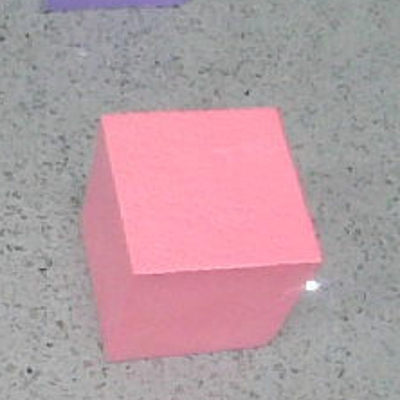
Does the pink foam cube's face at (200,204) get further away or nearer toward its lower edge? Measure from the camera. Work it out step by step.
Normal (right, down, forward): [0.21, -0.58, -0.79]
Result: nearer
